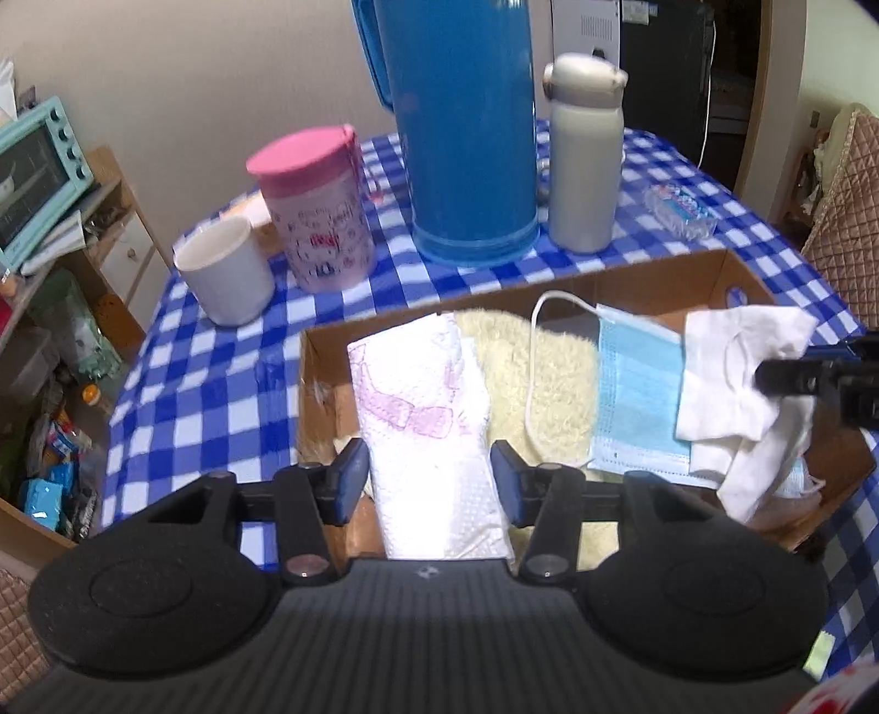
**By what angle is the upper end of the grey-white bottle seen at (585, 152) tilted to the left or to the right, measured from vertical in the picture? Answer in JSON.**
{"direction": "right", "degrees": 1}

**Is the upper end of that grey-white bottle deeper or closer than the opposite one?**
Closer.

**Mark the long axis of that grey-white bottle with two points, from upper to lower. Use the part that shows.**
(584, 53) and (579, 253)

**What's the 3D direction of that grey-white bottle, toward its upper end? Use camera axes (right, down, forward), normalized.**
[-0.14, -0.64, -0.75]

